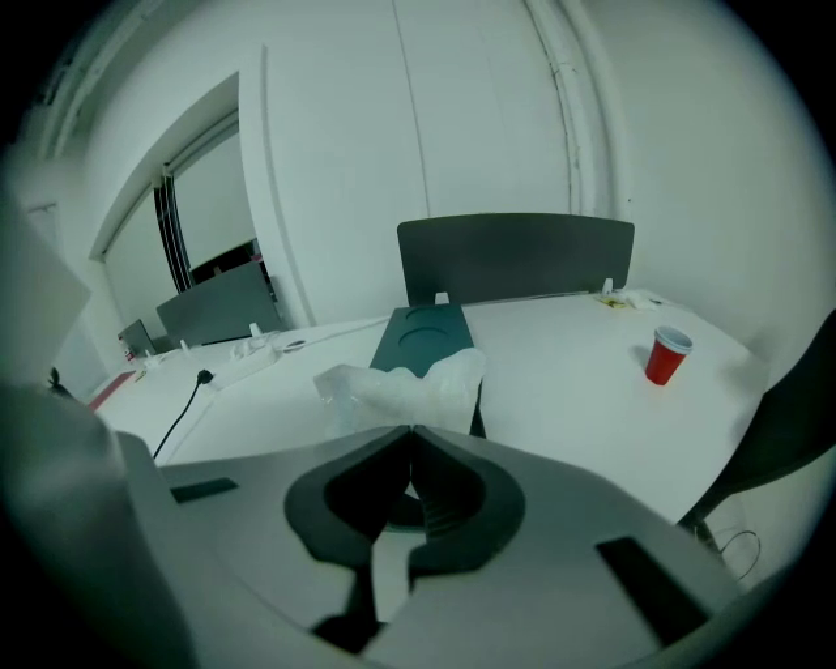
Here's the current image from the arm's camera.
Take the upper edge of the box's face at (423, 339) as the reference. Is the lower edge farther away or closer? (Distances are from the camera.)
closer
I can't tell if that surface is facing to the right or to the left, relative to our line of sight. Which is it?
left
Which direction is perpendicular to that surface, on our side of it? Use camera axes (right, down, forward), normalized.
(-0.13, -0.86, -0.50)
